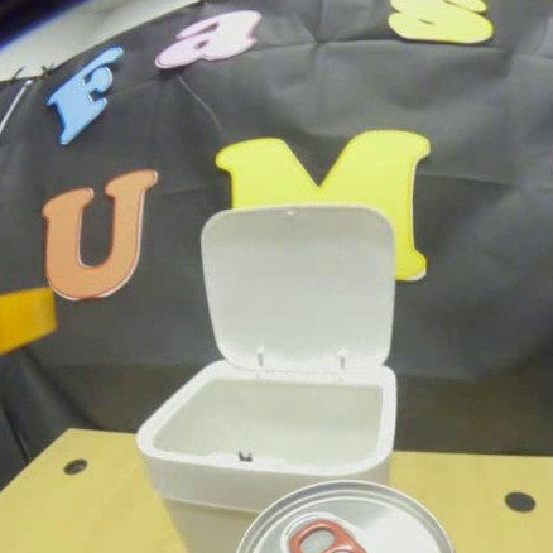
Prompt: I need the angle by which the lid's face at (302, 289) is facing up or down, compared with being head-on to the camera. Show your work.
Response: Normal (right, down, forward): x=-0.29, y=0.20, z=-0.93
Result: 14 degrees down

